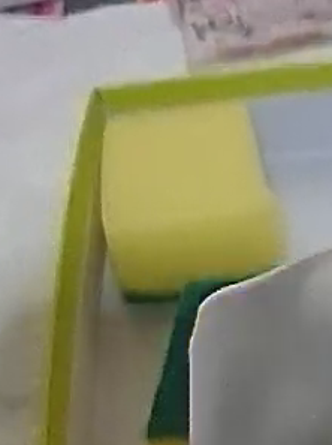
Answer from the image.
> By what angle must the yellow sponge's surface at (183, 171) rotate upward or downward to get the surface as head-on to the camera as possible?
turn it downward by 52°
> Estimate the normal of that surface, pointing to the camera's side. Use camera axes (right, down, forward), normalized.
[-0.13, -0.75, -0.65]
